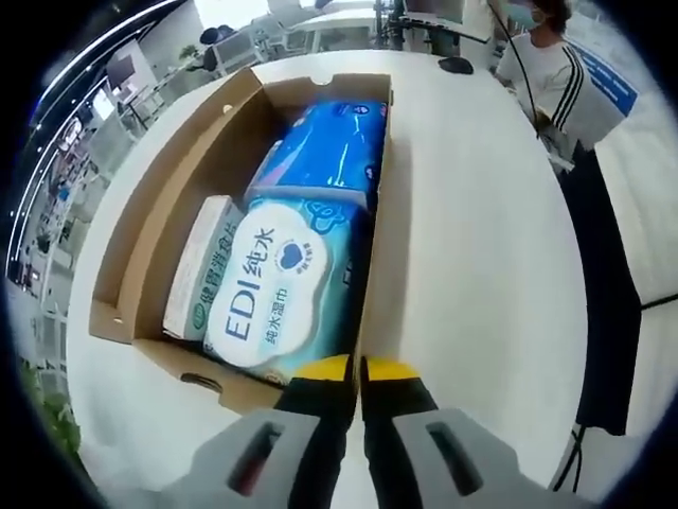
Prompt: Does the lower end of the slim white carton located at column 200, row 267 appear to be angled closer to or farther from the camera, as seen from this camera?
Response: closer

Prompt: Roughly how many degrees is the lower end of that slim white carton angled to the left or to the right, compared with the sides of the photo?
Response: left by 18 degrees

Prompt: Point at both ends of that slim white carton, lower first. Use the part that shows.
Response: column 182, row 340 and column 229, row 196

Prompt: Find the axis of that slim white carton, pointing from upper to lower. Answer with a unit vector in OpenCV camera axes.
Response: x=-0.18, y=0.91, z=-0.37

